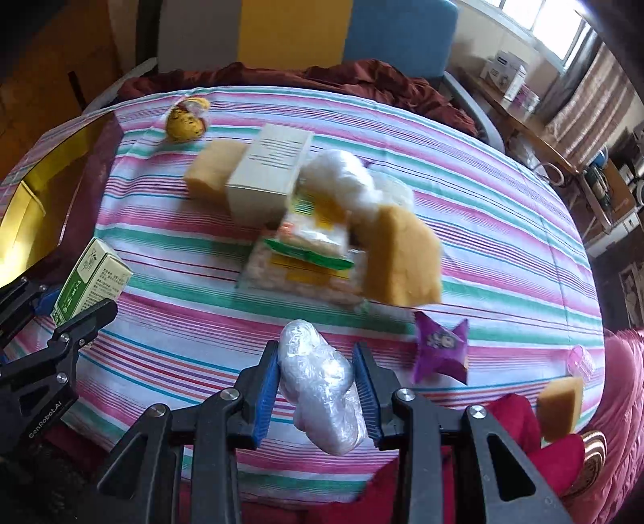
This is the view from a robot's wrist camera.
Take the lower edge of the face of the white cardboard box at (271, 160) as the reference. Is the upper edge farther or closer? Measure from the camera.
Farther.
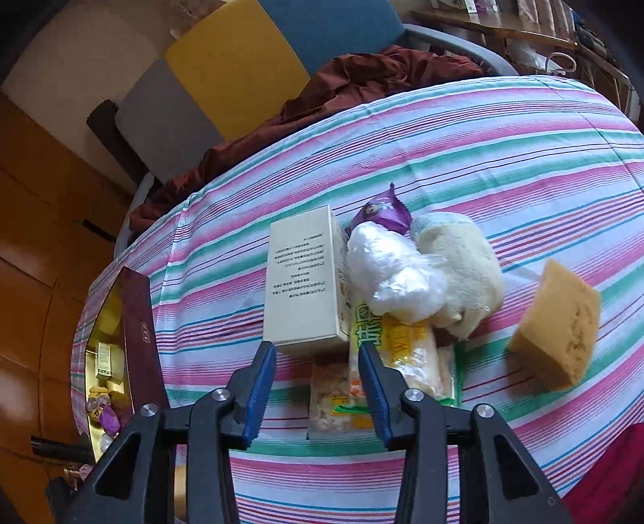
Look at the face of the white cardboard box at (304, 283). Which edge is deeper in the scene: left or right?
The left edge.
